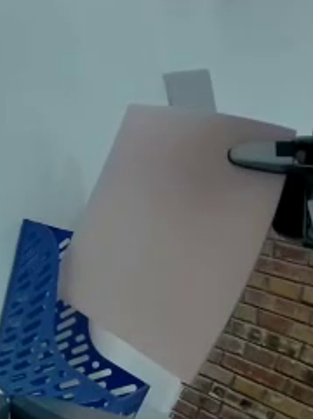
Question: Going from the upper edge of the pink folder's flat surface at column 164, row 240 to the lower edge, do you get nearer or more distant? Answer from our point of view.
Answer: Nearer.

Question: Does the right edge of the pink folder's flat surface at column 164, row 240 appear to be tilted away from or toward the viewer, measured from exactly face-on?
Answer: Toward.

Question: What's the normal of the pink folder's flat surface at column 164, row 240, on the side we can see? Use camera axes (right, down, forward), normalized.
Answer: x=-0.24, y=-0.32, z=-0.91

